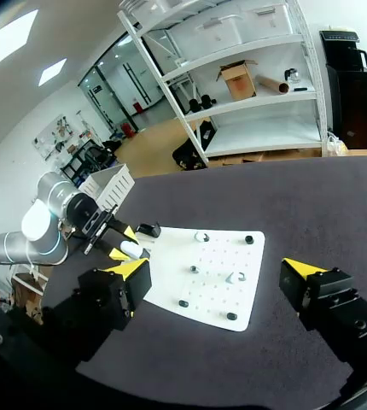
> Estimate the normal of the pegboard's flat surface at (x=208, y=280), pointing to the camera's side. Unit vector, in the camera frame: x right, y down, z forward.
x=-0.49, y=-0.61, z=-0.63
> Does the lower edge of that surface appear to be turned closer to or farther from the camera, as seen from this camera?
Closer.
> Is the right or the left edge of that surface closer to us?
Right.
